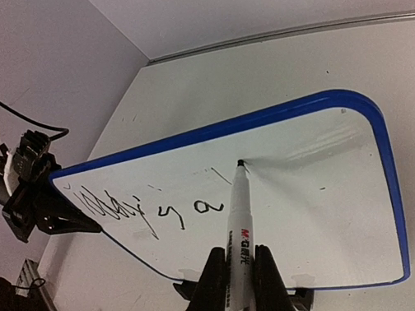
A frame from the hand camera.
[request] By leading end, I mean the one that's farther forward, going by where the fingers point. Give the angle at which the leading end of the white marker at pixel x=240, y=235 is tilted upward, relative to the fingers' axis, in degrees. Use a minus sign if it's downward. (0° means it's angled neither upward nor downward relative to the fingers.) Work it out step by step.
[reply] Ends: upper x=241, y=160; lower x=239, y=310
Axis, lower to upper (right, down, forward): x=0.12, y=-0.47, z=0.87
Fingers: x=0.10, y=-0.57, z=0.82
Result: -6
